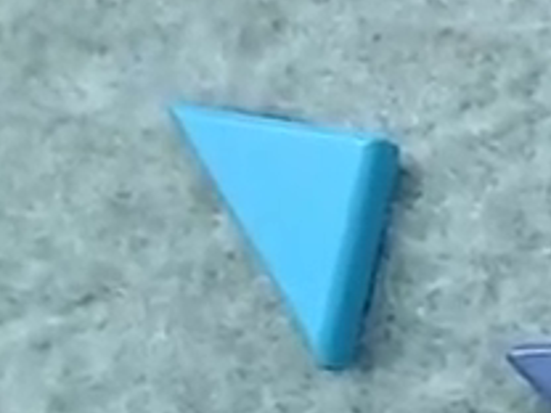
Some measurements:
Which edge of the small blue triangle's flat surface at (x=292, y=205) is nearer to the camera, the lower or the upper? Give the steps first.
Normal (right, down, forward): (-0.54, -0.15, -0.83)
Result: Lower.

